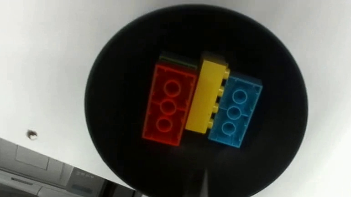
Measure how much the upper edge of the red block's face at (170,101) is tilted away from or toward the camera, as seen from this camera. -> toward by 25°
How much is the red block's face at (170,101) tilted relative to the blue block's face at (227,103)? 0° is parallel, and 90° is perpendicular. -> 11°
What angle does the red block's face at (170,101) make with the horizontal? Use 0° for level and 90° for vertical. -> 2°
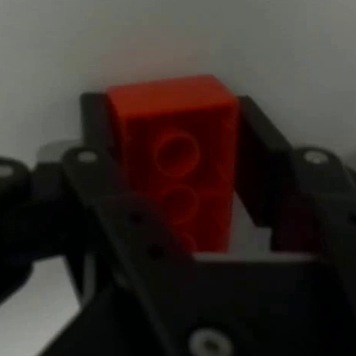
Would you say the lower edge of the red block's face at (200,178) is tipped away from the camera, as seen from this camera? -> yes
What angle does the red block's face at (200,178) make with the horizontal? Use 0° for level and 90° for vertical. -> 4°
